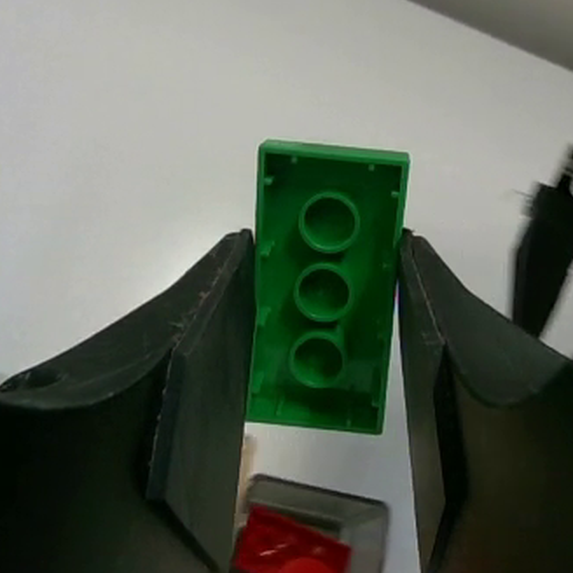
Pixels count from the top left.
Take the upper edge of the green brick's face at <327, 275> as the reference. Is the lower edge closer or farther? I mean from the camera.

farther

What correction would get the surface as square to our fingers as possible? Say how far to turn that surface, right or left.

turn it right by 2 degrees

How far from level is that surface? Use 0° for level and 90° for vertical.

47 degrees

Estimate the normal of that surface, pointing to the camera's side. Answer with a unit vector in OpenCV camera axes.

x=-0.12, y=0.37, z=-0.92

